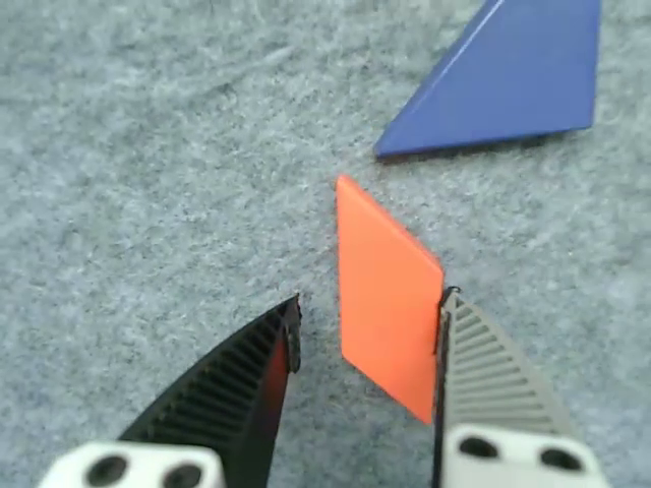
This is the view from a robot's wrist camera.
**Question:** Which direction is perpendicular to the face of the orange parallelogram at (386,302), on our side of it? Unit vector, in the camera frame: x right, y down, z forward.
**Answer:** (-0.07, 0.38, -0.92)

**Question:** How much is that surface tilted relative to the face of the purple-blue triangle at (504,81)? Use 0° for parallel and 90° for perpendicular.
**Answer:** 2°.

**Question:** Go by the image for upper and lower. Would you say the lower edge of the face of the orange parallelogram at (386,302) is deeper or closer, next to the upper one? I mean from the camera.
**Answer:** Deeper.

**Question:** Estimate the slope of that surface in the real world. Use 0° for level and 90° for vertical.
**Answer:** 2°.

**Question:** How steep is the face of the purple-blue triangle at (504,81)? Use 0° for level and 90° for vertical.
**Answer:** 0°.

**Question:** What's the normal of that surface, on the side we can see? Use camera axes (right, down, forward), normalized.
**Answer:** (-0.04, 0.37, -0.93)

